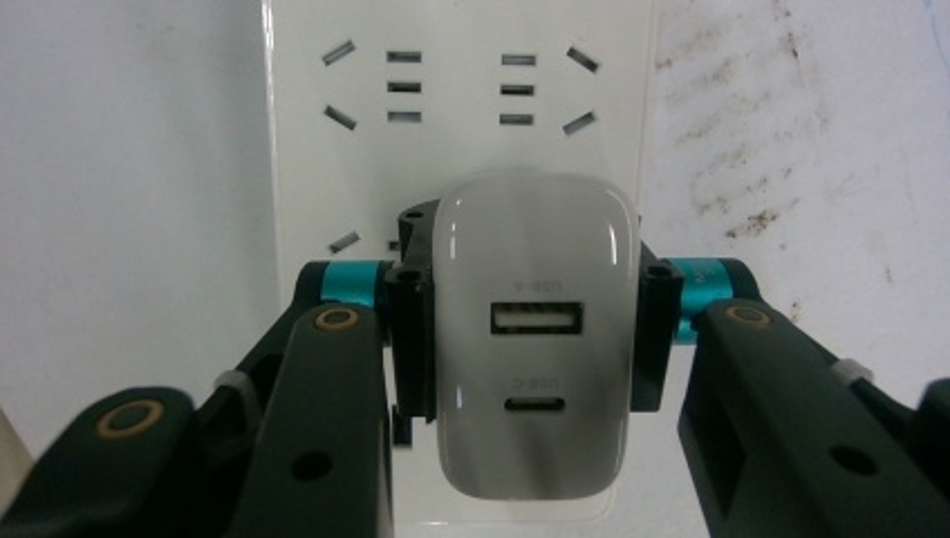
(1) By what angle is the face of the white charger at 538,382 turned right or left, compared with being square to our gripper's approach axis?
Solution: left by 2°
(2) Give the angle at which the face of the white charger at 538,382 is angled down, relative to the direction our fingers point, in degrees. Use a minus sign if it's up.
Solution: -3
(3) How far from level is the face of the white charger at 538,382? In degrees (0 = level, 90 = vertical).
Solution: 4°
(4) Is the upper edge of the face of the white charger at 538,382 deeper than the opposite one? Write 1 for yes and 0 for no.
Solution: 0
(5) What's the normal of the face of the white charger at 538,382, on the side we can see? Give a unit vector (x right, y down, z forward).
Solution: (-0.03, 0.27, -0.96)
